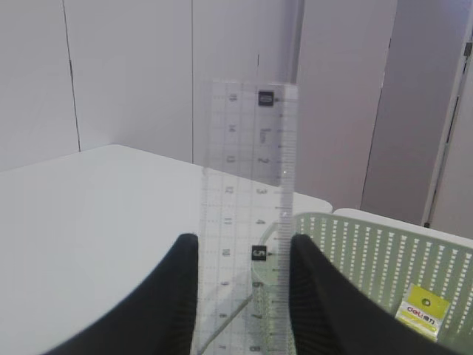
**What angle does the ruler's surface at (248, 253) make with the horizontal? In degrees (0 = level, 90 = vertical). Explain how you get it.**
Normal (right, down, forward): (-0.04, 0.02, -1.00)
Up: (0.03, -0.93, -0.37)
Result: 69 degrees

